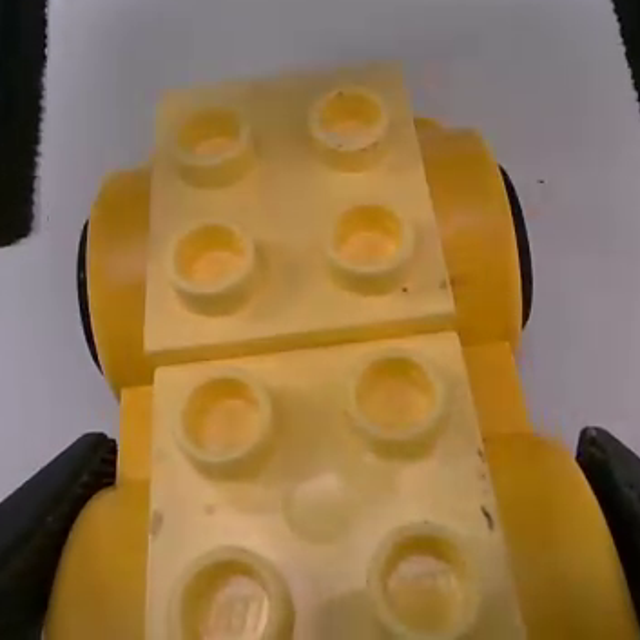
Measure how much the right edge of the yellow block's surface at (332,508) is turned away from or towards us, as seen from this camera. Towards by 5 deg
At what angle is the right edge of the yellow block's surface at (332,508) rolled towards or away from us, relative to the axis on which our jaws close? Towards by 4 deg
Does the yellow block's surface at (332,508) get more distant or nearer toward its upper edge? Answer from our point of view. More distant
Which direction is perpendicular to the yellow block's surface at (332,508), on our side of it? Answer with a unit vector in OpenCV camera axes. x=-0.10, y=-0.41, z=-0.91
